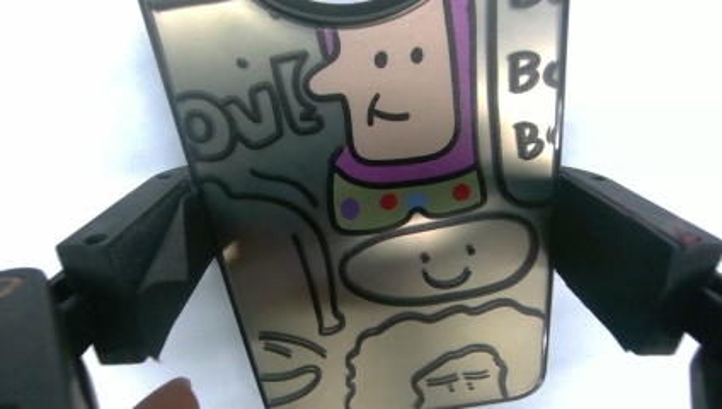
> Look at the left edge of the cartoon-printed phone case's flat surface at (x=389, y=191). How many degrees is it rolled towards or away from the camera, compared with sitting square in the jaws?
towards the camera by 2 degrees
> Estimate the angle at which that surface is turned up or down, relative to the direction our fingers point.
down by 3 degrees
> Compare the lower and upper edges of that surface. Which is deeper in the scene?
the lower edge
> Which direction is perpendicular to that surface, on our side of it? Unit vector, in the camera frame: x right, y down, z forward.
x=0.03, y=0.35, z=-0.94
